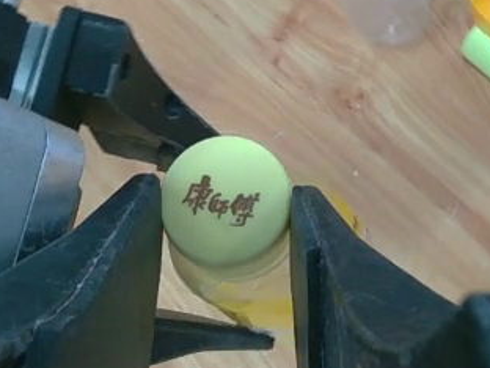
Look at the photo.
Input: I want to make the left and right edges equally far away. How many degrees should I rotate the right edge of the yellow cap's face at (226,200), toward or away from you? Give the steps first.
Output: Normal (right, down, forward): (-0.03, -0.26, -0.97)
Result: turn it away from me by 3 deg
